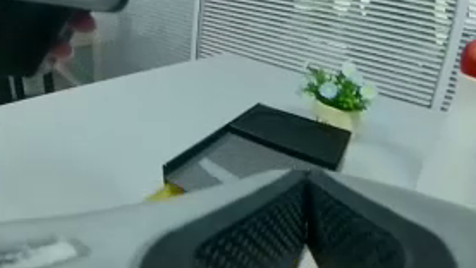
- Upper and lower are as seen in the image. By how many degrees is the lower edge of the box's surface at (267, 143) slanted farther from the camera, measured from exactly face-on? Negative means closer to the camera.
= -53
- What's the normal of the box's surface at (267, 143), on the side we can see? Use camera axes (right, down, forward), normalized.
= [0.00, -0.82, -0.58]
